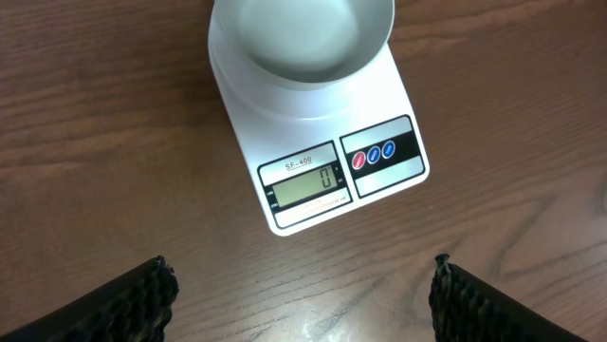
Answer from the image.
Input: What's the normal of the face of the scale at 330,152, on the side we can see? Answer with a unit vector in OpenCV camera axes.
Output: (0.19, 0.02, -0.98)
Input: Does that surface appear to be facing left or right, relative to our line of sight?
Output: Right
